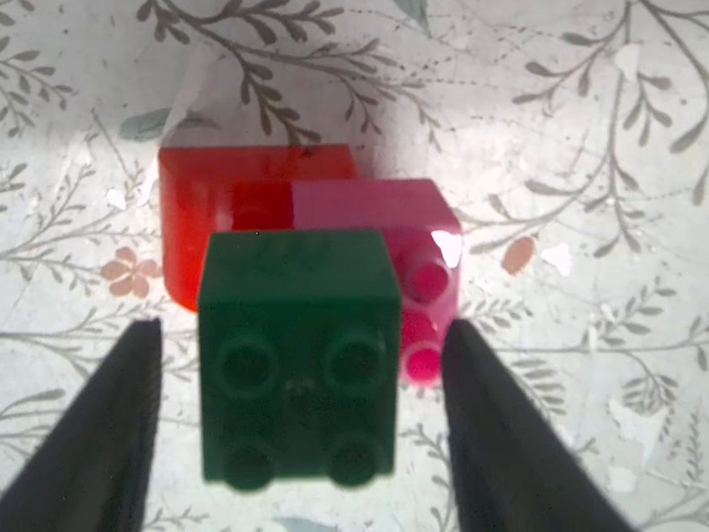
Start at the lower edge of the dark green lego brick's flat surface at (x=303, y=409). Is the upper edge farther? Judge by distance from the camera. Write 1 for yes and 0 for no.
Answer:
0
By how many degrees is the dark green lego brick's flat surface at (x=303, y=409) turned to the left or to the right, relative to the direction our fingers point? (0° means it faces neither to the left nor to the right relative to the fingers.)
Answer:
right by 4°
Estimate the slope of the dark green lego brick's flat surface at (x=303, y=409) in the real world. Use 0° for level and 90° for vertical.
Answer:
6°
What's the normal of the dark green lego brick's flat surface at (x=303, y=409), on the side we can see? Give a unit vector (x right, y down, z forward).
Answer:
[0.17, 0.45, -0.88]
